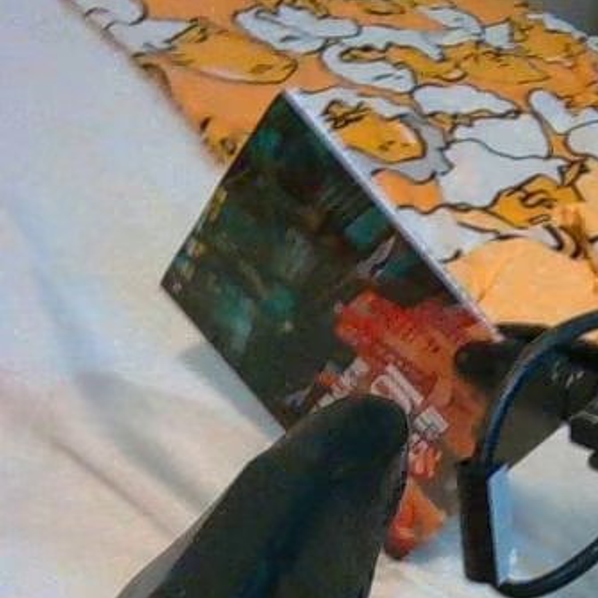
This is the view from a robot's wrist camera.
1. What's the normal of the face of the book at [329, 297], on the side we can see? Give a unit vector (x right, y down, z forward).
[-0.70, 0.19, -0.68]
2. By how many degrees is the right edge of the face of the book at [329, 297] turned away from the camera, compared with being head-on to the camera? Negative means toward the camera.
-44
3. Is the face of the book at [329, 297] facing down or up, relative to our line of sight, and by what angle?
15 deg down
